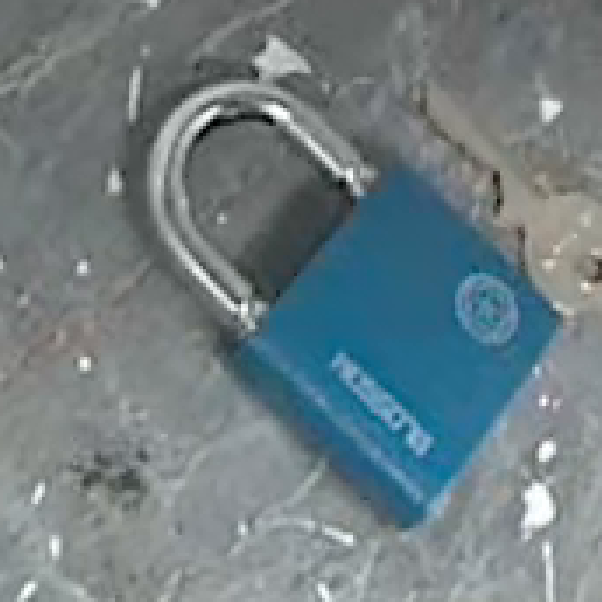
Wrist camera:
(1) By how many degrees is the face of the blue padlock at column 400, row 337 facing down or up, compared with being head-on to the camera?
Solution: Up by 19 degrees
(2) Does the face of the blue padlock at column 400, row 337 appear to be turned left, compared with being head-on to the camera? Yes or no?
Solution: No
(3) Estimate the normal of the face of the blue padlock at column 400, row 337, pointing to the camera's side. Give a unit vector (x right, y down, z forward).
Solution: x=0.32, y=-0.32, z=-0.89
